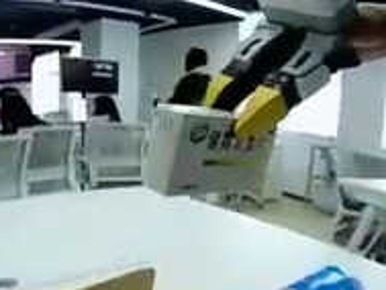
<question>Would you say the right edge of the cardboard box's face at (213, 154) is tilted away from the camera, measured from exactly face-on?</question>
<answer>Yep.</answer>
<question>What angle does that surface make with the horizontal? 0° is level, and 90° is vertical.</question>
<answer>78°.</answer>
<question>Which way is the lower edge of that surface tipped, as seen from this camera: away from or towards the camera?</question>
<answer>Away from the camera.</answer>
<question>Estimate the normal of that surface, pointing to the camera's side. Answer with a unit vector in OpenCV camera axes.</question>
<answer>[0.67, 0.31, -0.68]</answer>
